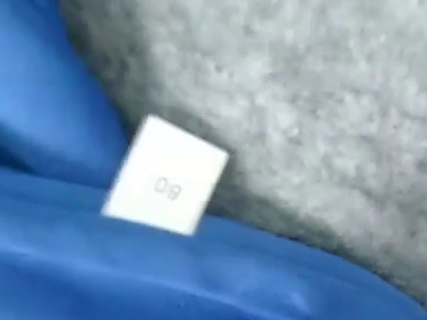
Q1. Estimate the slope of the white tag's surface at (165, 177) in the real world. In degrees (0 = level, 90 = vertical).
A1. 28°.

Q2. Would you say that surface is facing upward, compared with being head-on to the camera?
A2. Nope.

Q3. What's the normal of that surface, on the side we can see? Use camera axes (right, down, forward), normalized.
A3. [0.02, 0.18, -0.98]

